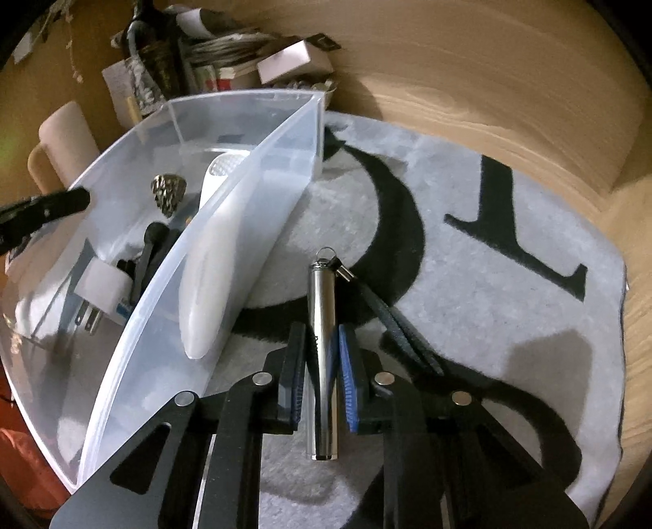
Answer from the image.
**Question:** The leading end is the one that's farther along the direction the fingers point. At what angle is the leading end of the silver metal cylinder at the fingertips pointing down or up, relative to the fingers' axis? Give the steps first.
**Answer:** Ends: upper (322, 258); lower (321, 460)
Axis, lower to upper (right, down, forward): x=-0.01, y=-0.87, z=0.50
Fingers: x=-0.03, y=-0.24, z=0.97
Result: 46° up.

